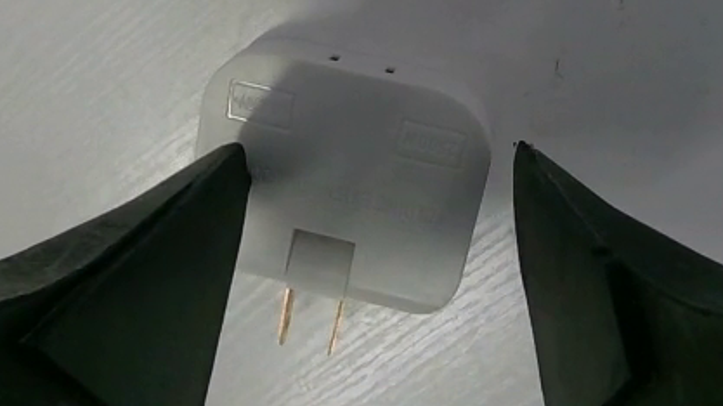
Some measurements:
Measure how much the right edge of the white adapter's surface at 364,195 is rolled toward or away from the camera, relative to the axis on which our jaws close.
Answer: Toward by 3°.
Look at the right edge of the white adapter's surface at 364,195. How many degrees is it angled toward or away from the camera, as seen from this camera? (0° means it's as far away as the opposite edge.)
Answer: Toward by 7°.
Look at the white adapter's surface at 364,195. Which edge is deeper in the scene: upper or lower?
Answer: Lower.
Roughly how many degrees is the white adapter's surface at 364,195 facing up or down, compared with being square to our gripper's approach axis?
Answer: Up by 38°.
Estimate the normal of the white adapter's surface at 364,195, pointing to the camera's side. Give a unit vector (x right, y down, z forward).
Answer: (-0.13, 0.37, -0.92)
